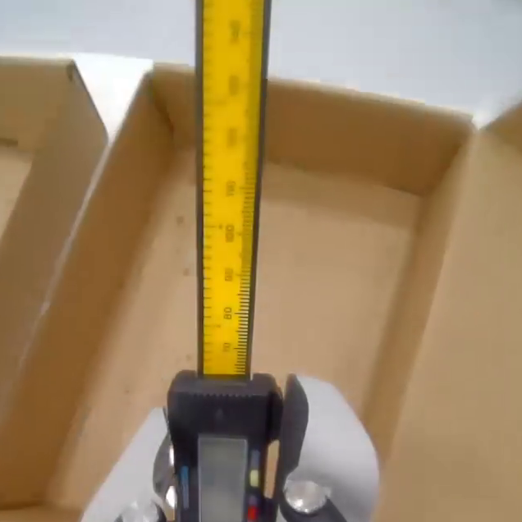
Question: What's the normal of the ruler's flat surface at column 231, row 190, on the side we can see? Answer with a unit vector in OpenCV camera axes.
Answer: x=0.01, y=0.10, z=-0.99

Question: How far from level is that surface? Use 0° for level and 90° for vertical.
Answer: 36 deg

